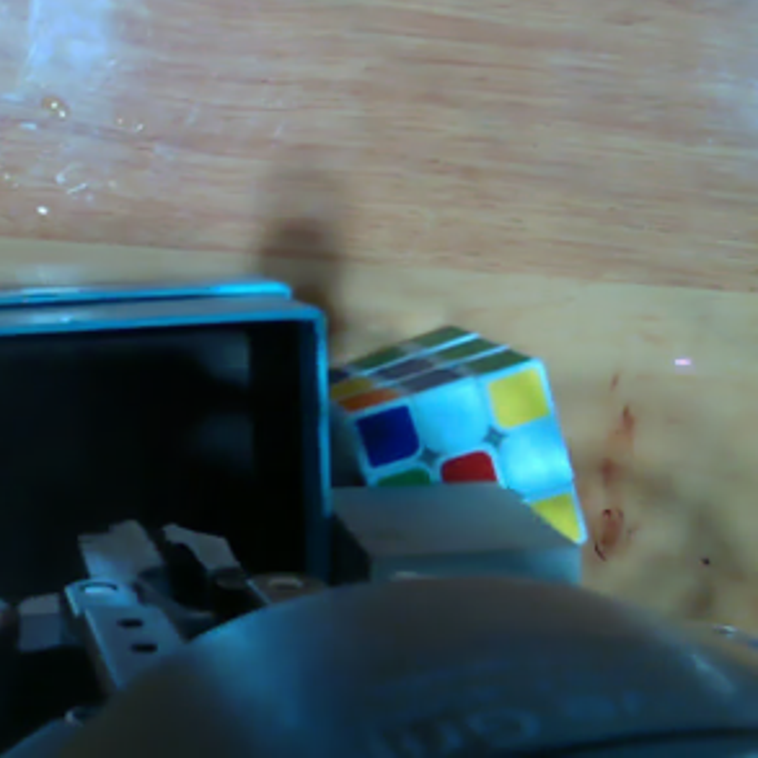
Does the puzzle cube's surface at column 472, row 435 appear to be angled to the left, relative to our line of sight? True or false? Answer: false
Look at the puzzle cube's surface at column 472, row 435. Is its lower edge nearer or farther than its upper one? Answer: farther
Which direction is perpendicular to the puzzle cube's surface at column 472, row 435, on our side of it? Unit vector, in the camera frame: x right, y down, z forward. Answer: (0.32, 0.17, -0.93)
